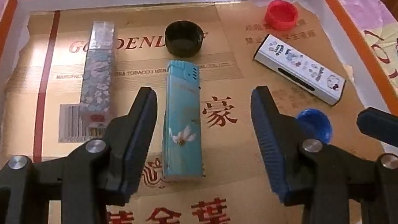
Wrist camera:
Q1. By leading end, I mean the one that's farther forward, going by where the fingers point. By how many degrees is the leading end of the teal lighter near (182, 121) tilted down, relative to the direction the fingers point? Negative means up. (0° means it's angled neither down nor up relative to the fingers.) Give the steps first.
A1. Ends: upper (183, 60); lower (182, 181)
Axis, lower to upper (right, down, forward): x=-0.02, y=-0.91, z=0.41
Fingers: x=0.01, y=-0.56, z=0.83
Result: -32

